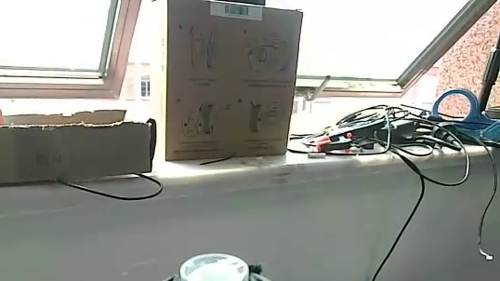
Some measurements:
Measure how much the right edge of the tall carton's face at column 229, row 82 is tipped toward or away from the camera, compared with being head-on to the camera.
27 degrees away from the camera
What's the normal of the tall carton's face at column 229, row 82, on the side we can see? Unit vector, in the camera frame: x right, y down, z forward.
(0.50, 0.15, -0.85)
